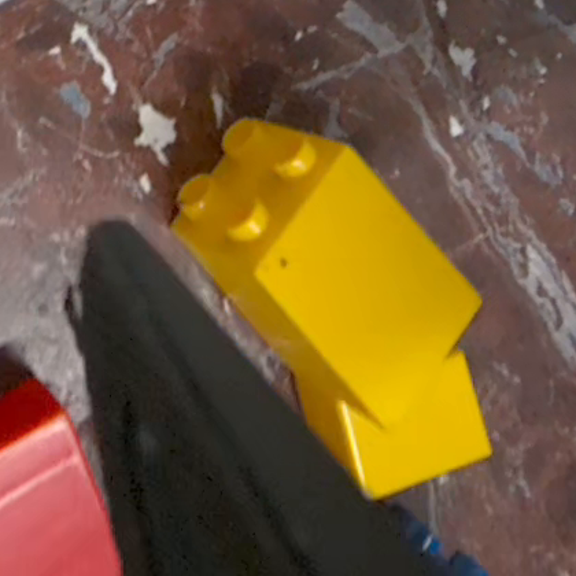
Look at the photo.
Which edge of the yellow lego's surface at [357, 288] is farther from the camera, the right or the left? Right.
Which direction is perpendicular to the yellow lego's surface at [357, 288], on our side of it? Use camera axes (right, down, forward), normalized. (0.56, 0.23, -0.79)
